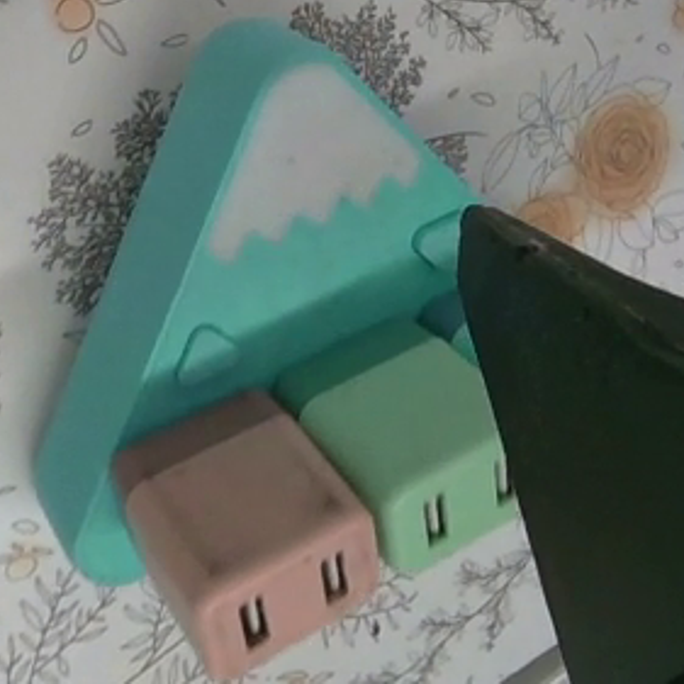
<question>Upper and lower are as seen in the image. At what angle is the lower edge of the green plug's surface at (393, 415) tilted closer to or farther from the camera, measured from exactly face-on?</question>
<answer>Closer by 46 degrees</answer>
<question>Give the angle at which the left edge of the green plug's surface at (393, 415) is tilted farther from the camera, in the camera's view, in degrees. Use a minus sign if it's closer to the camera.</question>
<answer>-3</answer>
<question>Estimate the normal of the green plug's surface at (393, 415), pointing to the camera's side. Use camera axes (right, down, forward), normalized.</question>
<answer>(0.00, -0.76, -0.65)</answer>
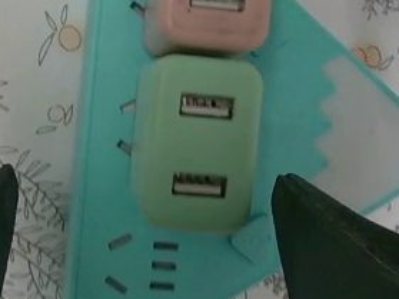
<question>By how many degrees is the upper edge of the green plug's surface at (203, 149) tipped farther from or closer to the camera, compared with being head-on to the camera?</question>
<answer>Closer by 6 degrees</answer>
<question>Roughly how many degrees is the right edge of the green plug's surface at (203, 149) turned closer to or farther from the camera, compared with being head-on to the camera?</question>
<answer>Farther by 14 degrees</answer>
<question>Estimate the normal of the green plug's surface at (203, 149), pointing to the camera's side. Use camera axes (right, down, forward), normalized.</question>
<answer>(0.24, 0.11, -0.96)</answer>
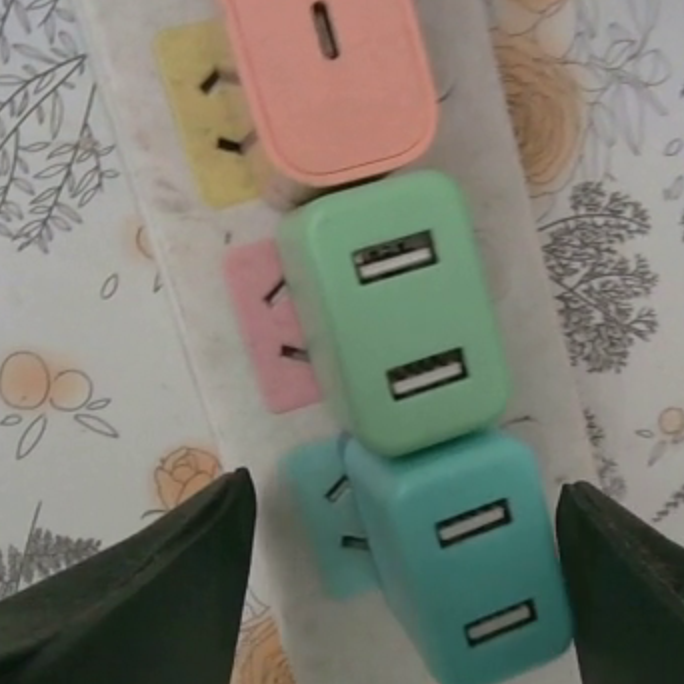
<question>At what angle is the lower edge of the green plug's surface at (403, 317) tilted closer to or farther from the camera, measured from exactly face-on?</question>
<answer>Farther by 2 degrees</answer>
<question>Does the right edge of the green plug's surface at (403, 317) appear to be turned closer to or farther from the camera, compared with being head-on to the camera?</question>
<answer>Farther</answer>
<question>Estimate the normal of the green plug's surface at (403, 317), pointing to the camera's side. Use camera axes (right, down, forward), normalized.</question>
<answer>(0.13, 0.06, -0.99)</answer>
